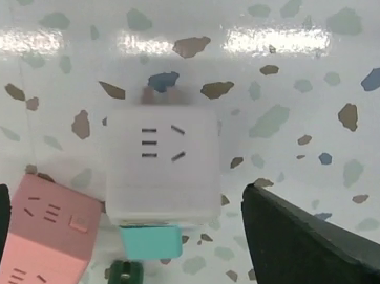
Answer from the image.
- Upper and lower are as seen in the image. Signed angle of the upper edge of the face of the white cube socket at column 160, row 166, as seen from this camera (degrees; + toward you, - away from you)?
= -2
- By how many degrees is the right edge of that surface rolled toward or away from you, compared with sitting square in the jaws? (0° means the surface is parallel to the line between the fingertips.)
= toward by 5°
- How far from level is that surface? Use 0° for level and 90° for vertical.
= 34°
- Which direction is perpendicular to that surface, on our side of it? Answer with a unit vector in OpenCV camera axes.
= x=0.05, y=-0.09, z=-0.99
